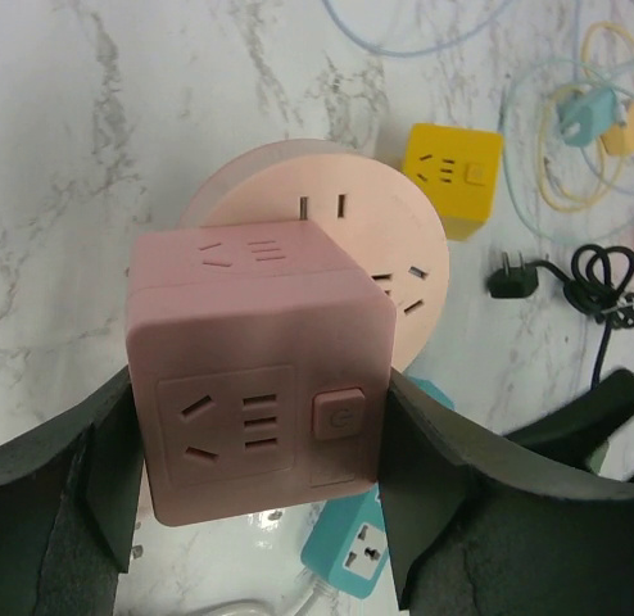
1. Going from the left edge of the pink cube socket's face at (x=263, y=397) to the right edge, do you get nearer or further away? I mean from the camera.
further away
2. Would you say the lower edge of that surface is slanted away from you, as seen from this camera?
yep
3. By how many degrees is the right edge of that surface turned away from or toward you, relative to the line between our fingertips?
12 degrees away
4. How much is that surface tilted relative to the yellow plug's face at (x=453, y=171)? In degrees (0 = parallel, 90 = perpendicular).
36 degrees
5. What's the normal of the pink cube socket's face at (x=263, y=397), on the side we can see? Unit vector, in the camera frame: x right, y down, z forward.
(0.28, 0.41, -0.87)
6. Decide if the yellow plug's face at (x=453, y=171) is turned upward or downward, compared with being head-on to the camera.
up
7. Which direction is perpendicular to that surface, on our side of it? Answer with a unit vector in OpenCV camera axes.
(-0.08, -0.08, -0.99)
